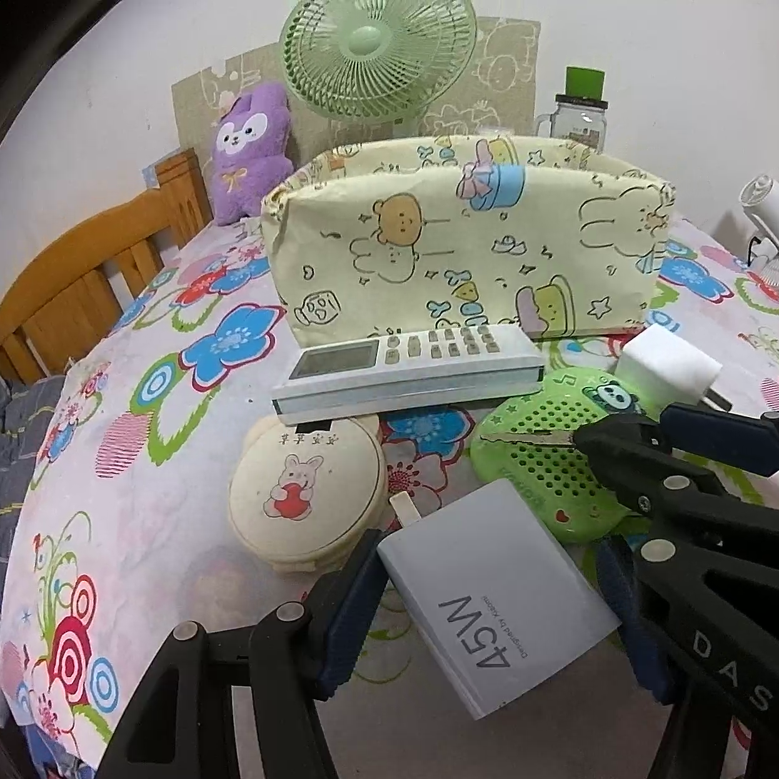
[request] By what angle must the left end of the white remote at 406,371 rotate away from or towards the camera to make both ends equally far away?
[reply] turn it 2 deg towards the camera
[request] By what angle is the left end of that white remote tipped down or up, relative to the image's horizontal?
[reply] 7 deg down
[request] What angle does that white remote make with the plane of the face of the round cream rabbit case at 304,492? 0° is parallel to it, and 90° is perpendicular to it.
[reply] 1 deg
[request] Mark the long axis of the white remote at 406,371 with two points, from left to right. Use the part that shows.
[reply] 271,392 and 543,357
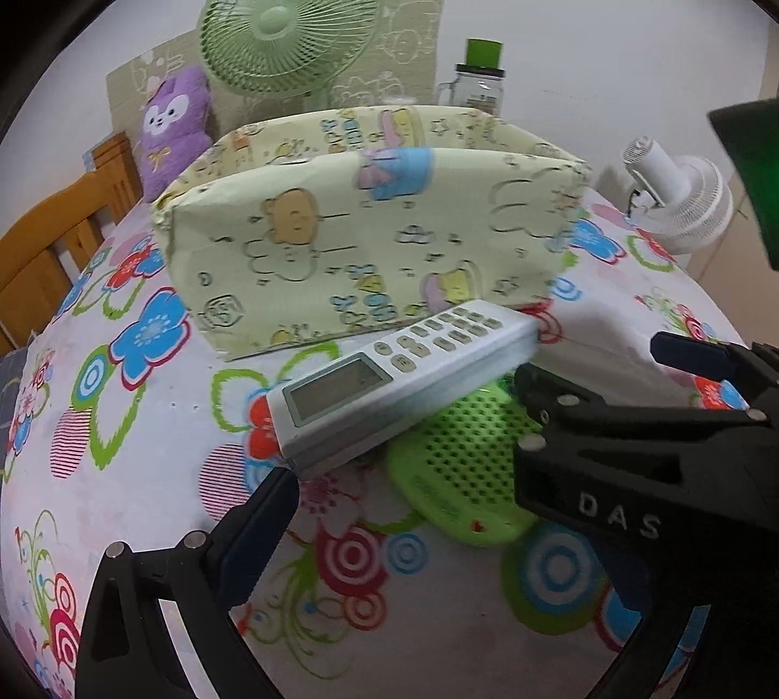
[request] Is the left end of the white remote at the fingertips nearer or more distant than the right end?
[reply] nearer
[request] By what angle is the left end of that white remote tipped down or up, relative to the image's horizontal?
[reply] 28 deg down
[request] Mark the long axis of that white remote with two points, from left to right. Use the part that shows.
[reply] 278,446 and 531,311
